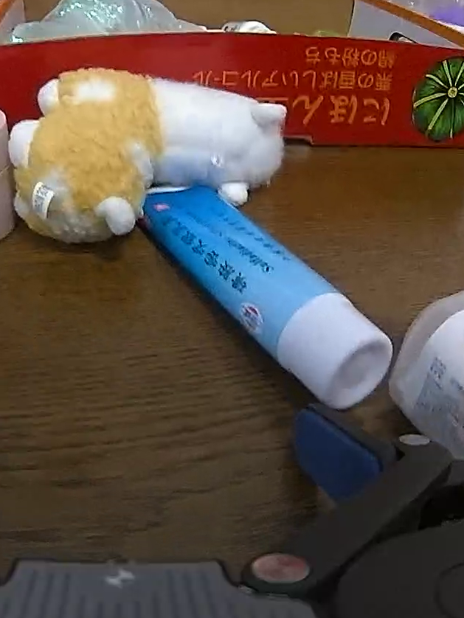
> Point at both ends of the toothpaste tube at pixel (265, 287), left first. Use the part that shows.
(153, 186) and (373, 390)
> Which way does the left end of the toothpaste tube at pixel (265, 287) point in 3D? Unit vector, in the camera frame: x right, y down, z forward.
x=-0.47, y=-0.51, z=0.72
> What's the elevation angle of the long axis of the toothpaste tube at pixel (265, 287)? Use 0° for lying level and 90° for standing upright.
8°
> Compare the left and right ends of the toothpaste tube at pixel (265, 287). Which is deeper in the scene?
left
